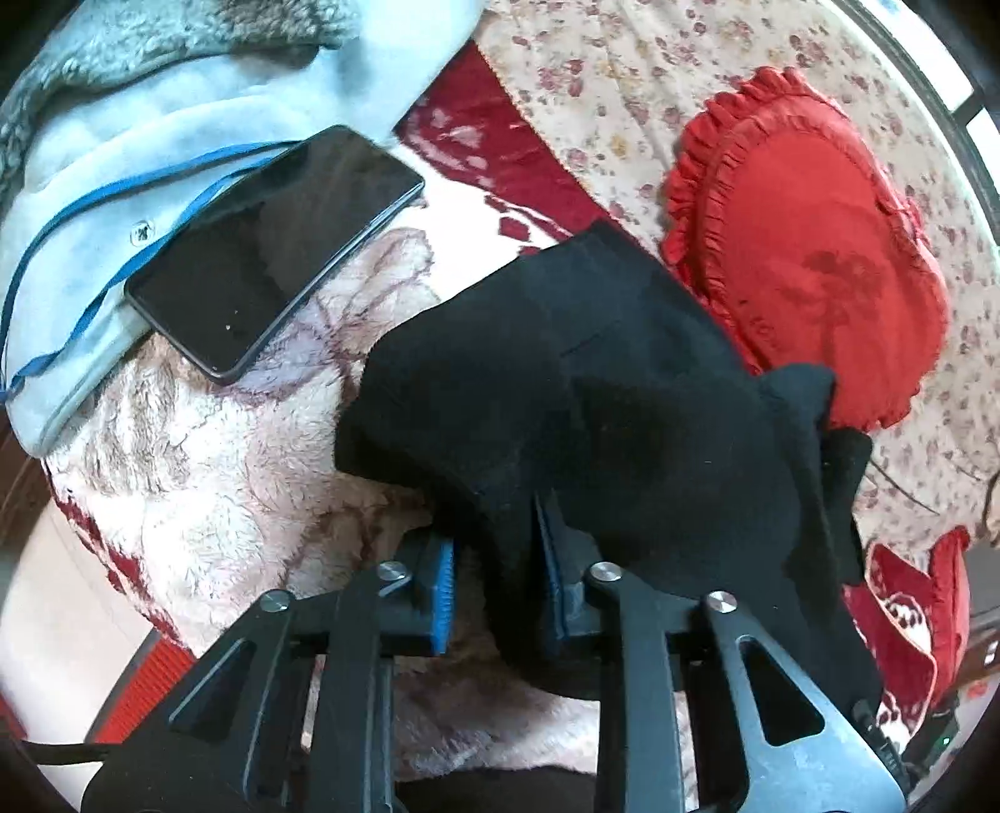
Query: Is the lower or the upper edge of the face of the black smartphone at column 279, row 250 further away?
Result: upper
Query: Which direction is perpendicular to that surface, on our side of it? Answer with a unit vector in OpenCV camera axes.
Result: [0.50, -0.27, -0.82]
